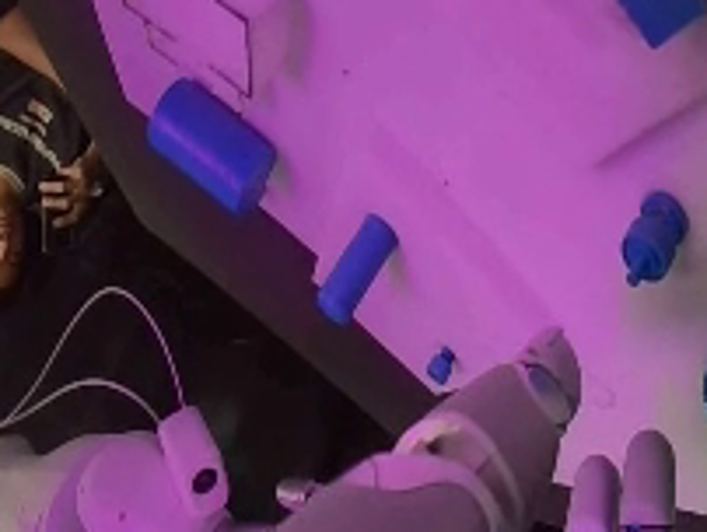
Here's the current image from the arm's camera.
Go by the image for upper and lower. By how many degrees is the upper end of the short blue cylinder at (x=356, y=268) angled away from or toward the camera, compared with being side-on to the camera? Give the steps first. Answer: Ends: upper (x=387, y=222); lower (x=327, y=314)
Axis, lower to upper (right, down, forward): [0.59, -0.75, 0.30]
Result: away from the camera by 17 deg
